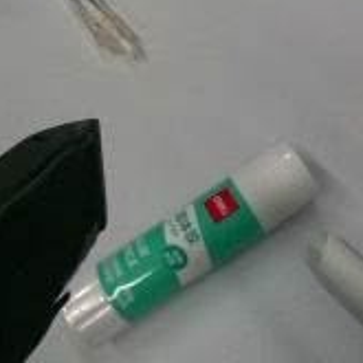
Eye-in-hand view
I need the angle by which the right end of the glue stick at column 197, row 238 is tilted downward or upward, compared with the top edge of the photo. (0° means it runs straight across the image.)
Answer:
34° up
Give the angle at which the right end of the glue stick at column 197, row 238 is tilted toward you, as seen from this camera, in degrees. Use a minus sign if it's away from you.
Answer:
5
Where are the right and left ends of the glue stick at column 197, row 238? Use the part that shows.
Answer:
column 307, row 164 and column 69, row 325
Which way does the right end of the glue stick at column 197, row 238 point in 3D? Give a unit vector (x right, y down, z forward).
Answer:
x=0.84, y=-0.54, z=-0.06
